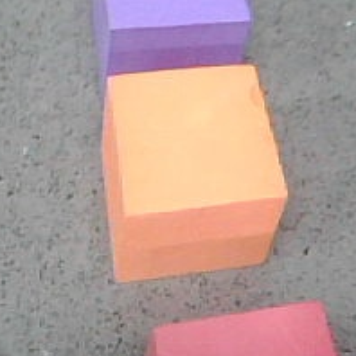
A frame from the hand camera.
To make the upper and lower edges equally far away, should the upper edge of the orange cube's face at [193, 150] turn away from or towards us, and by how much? Turn it towards us by 29 degrees.
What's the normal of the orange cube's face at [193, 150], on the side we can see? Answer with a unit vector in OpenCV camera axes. (0.10, -0.45, -0.89)
